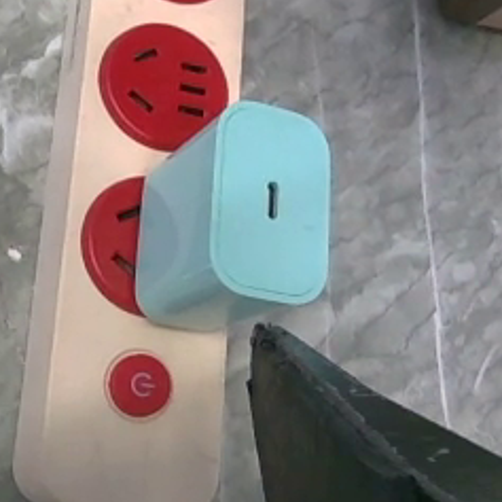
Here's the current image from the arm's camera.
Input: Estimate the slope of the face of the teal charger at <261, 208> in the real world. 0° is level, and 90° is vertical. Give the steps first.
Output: Normal (right, down, forward): [0.51, -0.17, -0.84]
Up: [0.46, -0.22, -0.86]
Result: 4°
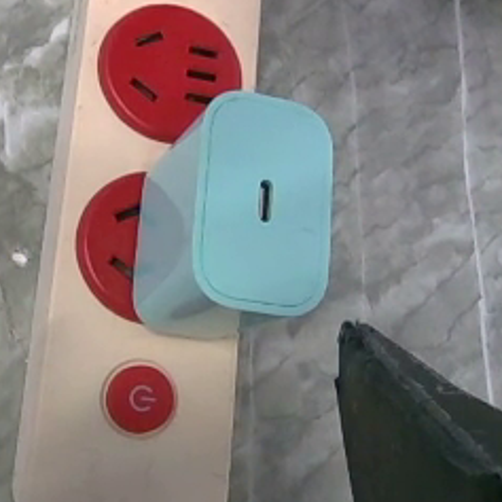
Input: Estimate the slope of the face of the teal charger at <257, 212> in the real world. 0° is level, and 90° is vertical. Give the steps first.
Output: Normal (right, down, forward): [0.32, -0.20, -0.93]
Up: [0.36, -0.20, -0.91]
Result: 3°
